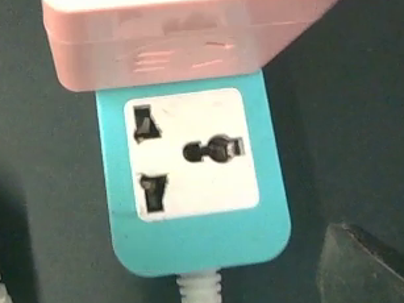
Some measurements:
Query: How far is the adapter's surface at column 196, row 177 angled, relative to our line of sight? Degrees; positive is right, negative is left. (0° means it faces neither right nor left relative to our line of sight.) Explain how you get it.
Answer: Normal (right, down, forward): (0.15, -0.10, -0.98)
Result: 8
